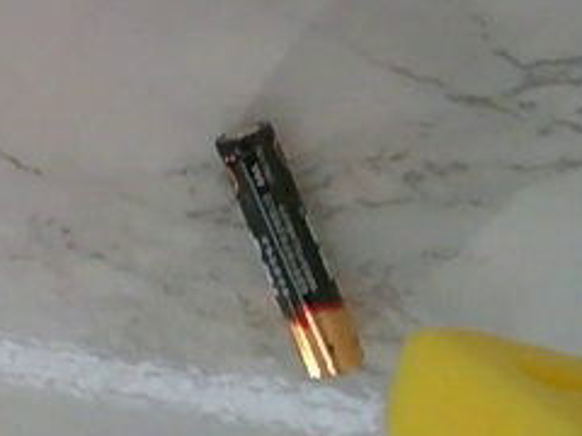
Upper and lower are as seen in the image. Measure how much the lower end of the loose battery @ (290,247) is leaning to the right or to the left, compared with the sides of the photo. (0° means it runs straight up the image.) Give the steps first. Ends: lower (342,374); upper (242,129)
Result: 22° right
